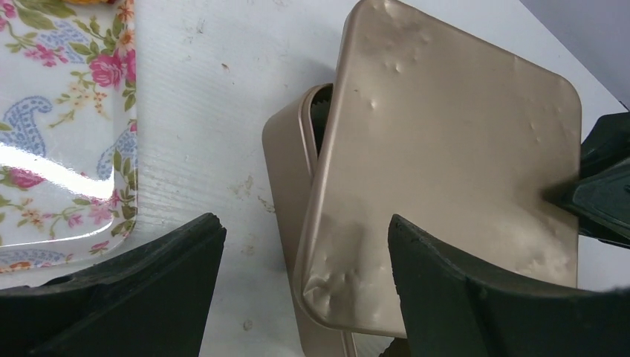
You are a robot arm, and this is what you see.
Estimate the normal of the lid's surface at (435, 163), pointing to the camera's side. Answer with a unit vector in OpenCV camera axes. x=0.31, y=-0.13, z=-0.94
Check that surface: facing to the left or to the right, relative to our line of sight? right
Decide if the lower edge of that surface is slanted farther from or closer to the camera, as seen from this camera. closer
